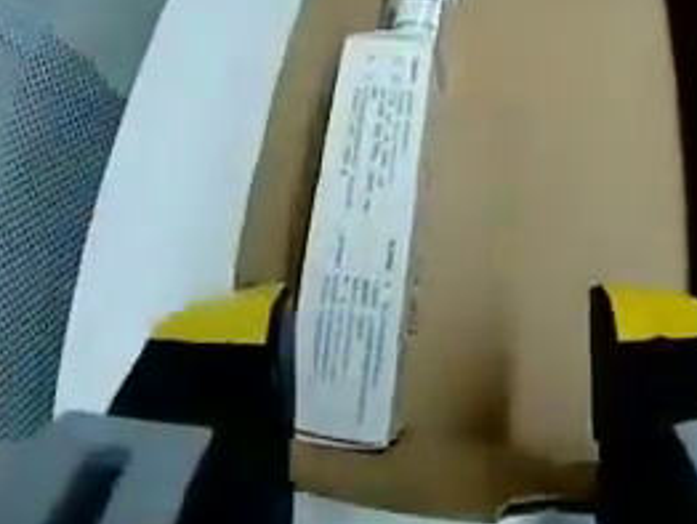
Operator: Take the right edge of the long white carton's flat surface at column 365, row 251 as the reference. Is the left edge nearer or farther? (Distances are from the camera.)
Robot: Farther.
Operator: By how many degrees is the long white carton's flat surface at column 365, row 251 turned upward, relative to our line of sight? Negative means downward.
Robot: 12
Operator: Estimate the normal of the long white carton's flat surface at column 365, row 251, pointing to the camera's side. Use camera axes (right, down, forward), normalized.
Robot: (-0.21, -0.18, -0.96)
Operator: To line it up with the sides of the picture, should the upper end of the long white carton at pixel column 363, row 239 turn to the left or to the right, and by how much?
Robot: Turn it 6 deg left.
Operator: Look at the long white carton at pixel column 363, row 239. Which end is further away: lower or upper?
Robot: Upper.
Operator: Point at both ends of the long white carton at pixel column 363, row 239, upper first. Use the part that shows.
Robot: column 389, row 30 and column 343, row 447
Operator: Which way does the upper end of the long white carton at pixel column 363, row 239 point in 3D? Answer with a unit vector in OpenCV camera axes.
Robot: (0.12, -0.98, 0.16)
